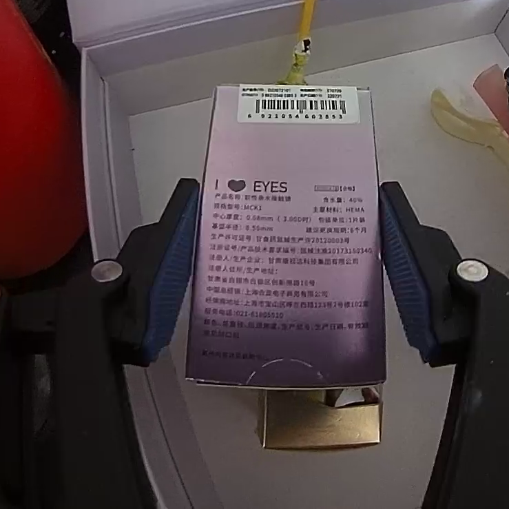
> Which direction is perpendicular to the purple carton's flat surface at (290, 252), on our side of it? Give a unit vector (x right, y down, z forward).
[-0.03, -0.19, -0.98]
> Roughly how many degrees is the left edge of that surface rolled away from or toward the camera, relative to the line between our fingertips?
Toward by 1 degree
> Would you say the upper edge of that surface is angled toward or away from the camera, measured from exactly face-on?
Away
